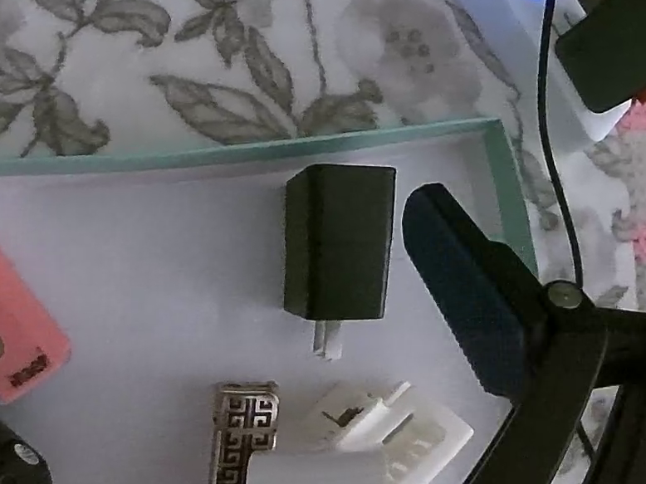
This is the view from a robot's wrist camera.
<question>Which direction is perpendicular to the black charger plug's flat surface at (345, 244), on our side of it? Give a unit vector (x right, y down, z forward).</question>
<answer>[0.25, 0.03, -0.97]</answer>
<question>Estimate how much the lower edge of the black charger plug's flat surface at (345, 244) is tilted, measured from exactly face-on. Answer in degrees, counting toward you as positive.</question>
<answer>-2</answer>
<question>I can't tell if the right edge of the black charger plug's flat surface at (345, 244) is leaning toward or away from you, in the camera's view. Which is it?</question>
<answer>Away from me.</answer>
